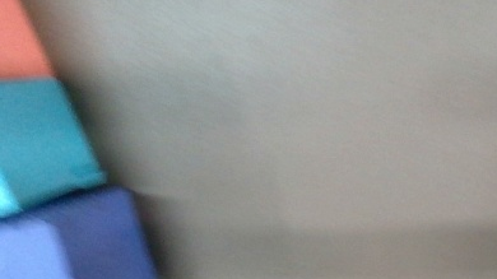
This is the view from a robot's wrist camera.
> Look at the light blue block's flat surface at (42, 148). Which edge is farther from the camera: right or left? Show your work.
Normal (right, down, forward): (0.87, -0.27, -0.41)
Result: The right edge
